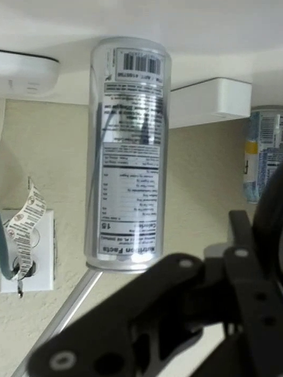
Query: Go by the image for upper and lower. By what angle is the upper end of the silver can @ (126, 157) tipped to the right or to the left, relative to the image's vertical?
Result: 0°
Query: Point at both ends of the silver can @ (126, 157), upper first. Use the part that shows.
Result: (126, 37) and (125, 272)
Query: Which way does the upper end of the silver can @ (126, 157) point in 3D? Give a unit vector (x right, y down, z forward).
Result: (0.01, -1.00, -0.04)
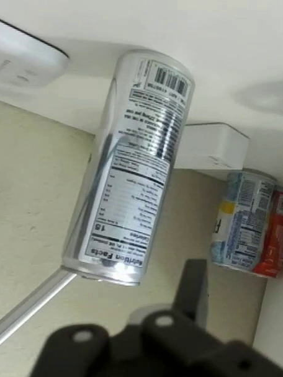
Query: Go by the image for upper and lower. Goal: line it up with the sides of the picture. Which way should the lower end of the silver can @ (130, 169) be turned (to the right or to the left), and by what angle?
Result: turn it 15° right
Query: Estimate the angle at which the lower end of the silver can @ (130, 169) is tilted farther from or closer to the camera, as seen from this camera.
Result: 12° closer
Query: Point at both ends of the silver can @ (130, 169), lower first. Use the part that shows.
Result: (101, 280) and (161, 54)
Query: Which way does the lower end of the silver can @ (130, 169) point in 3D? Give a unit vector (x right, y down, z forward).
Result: (-0.25, 0.96, -0.16)
